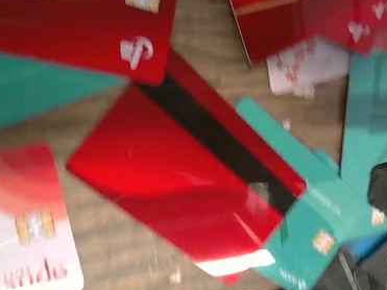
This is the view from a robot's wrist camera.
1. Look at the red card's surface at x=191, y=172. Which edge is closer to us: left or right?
Left
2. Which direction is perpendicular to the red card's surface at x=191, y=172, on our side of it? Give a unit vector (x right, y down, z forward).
(0.39, 0.19, -0.90)
